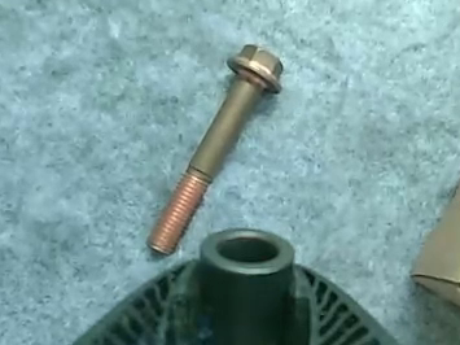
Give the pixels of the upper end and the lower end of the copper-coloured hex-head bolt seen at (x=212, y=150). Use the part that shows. (x=268, y=51) and (x=156, y=251)
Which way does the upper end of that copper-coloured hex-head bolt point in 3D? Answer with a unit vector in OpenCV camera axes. (0.48, -0.87, 0.04)
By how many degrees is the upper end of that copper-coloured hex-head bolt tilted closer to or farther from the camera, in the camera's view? 4 deg farther from the camera.
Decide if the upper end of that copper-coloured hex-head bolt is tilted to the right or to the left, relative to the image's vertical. To the right.
